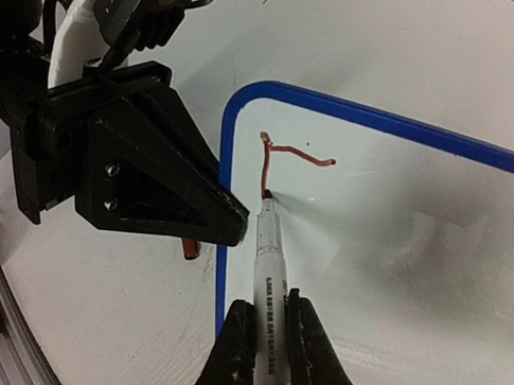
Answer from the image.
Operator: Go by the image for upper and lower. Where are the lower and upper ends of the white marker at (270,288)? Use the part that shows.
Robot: (272,384) and (268,191)
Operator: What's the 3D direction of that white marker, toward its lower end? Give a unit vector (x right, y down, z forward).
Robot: (-0.02, 0.52, -0.85)
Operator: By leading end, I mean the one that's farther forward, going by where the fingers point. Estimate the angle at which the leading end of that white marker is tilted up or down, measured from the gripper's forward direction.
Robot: Down by 4 deg.
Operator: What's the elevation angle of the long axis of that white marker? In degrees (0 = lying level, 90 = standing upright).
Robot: 30 deg.
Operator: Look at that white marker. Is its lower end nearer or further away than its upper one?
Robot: Nearer.
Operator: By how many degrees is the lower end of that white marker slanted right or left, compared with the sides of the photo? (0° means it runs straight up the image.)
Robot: Right by 1 deg.
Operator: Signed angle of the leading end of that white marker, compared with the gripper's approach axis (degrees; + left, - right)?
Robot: 1
